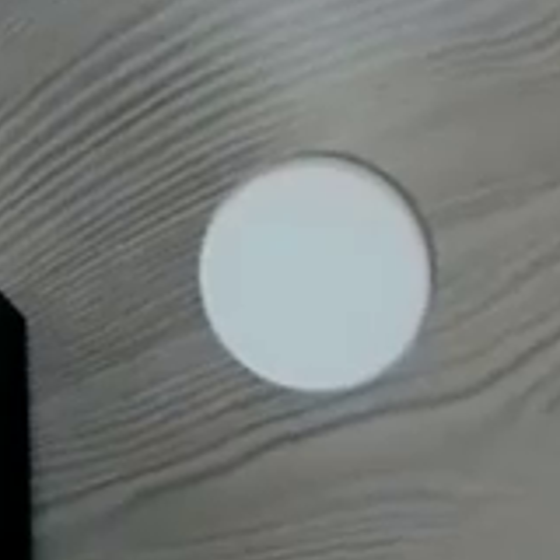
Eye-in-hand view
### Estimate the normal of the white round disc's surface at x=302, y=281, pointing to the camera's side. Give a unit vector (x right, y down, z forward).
x=0.09, y=0.07, z=-0.99

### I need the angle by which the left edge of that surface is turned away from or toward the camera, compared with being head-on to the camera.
toward by 7 deg

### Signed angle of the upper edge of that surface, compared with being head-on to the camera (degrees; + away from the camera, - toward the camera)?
-4

